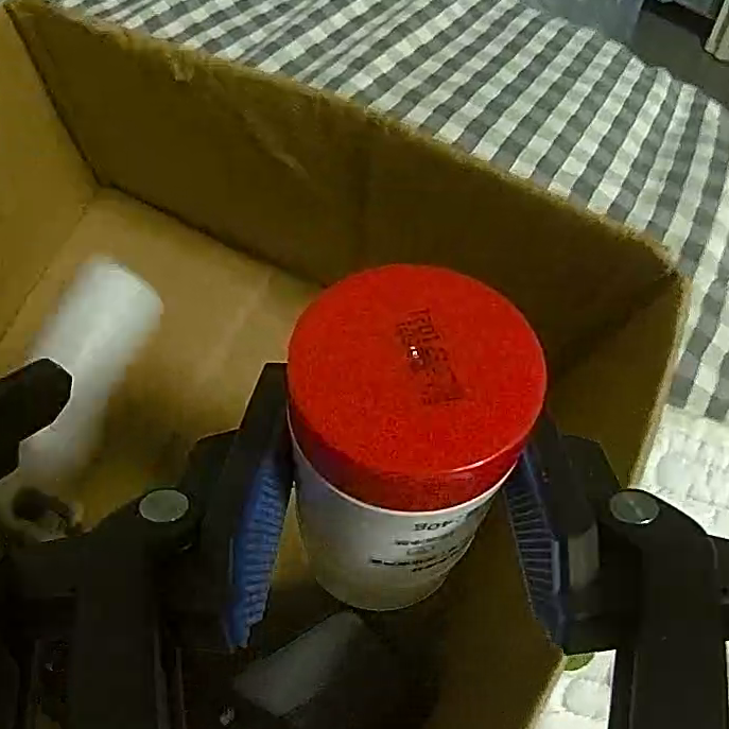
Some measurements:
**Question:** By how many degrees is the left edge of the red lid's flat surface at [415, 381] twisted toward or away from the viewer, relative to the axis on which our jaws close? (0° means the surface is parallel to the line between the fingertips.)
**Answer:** 6 degrees toward the viewer

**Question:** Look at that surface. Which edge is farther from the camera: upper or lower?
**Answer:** the upper edge

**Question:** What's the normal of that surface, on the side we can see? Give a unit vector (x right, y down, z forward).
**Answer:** [0.06, -0.53, -0.85]

